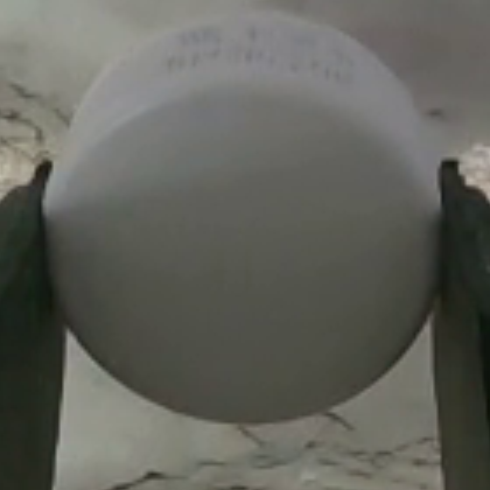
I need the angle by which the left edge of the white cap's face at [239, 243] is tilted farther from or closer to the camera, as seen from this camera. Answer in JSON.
{"direction": "farther", "degrees": 1}
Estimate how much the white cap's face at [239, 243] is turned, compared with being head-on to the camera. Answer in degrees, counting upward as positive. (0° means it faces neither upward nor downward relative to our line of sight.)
-19
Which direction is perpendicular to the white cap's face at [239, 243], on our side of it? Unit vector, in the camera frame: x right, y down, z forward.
[-0.02, 0.33, -0.95]
